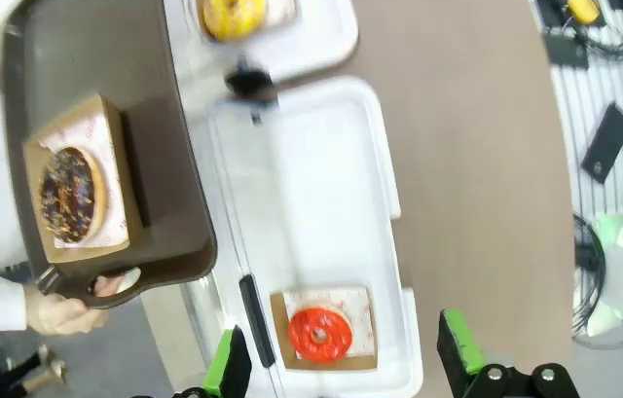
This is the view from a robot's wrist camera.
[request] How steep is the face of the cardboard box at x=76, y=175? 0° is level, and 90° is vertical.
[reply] 4 deg.
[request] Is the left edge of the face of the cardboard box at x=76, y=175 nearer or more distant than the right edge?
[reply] More distant.
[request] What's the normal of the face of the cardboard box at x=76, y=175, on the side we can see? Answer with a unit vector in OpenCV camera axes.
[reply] [-0.20, 0.06, -0.98]
